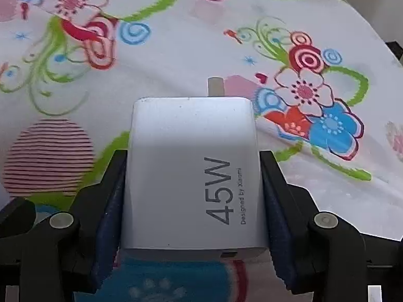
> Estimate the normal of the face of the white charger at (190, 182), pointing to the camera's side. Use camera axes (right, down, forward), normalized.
[-0.04, -0.42, -0.91]
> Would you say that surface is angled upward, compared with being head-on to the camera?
Yes
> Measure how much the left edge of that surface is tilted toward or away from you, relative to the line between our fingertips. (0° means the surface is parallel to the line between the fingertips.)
4° away from me
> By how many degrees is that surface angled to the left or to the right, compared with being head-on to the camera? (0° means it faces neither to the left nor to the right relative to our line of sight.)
4° to the left
